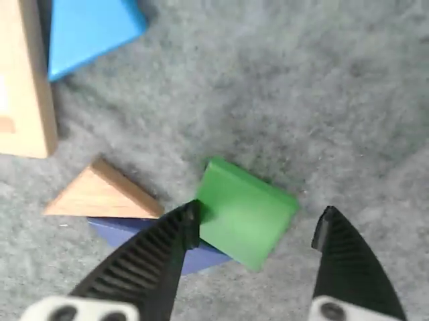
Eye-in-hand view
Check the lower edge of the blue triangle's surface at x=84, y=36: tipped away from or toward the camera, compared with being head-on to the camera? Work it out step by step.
Normal (right, down, forward): (-0.05, 0.54, -0.84)
Result: Away.
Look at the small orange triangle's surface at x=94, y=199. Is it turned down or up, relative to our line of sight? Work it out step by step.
Normal (right, down, forward): (-0.04, 0.53, -0.85)
Result: Down.
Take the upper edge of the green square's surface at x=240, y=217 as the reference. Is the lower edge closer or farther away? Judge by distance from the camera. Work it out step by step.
Normal (right, down, forward): (-0.31, 0.37, -0.88)
Result: Farther away.
